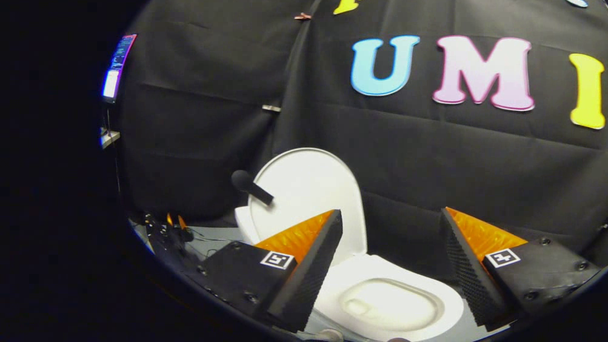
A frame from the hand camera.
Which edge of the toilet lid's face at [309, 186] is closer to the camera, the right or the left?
left
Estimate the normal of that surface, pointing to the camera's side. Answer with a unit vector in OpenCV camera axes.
[0.59, 0.01, -0.81]
